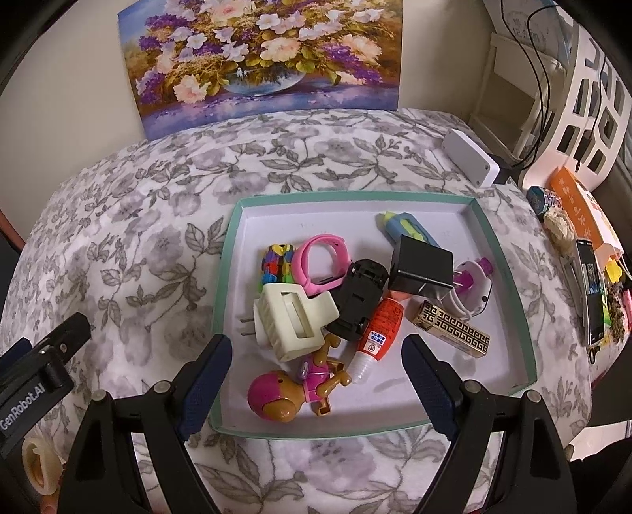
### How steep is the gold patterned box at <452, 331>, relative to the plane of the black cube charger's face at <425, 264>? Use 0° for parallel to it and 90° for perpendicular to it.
6°

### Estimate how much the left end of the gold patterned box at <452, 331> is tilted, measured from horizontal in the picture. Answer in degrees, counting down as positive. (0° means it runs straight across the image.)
-30

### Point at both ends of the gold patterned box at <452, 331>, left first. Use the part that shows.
<417, 311> and <487, 351>

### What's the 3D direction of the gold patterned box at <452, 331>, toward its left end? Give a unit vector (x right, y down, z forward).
x=-0.84, y=-0.45, z=0.32

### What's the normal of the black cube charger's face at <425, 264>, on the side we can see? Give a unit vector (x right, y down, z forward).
x=0.07, y=-0.51, z=-0.86

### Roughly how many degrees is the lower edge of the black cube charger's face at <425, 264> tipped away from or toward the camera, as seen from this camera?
33° toward

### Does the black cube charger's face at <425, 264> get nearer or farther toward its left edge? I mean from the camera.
nearer

